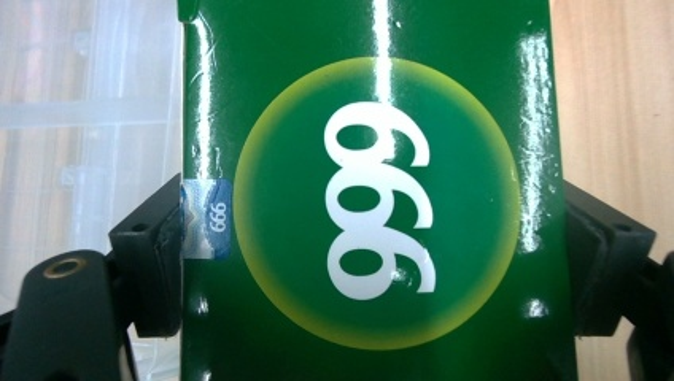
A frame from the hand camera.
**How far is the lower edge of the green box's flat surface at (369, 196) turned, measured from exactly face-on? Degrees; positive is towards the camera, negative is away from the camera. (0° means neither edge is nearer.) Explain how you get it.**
Normal (right, down, forward): x=-0.02, y=-0.06, z=-1.00
Result: 2

